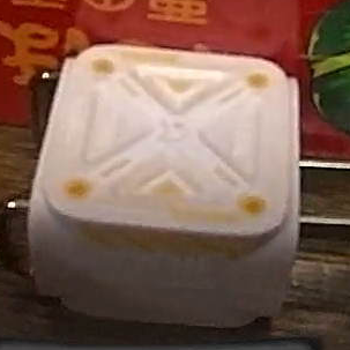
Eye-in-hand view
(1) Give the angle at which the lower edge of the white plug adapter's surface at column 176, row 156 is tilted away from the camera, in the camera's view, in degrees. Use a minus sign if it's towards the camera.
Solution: -36
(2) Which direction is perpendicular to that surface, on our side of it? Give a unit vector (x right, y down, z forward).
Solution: (0.04, -0.58, -0.82)
